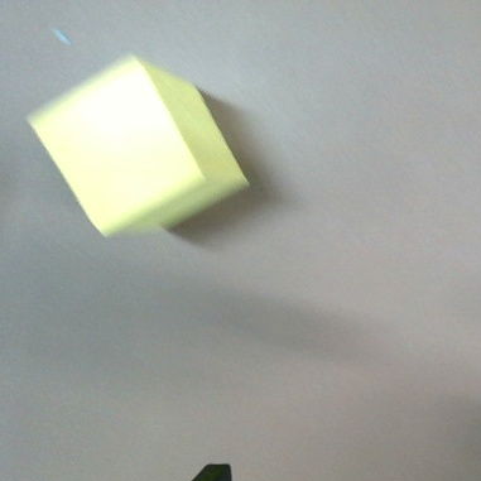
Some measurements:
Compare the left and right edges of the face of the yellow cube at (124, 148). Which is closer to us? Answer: Right.
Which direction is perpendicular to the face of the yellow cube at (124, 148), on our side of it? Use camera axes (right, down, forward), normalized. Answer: (-0.36, 0.09, -0.93)
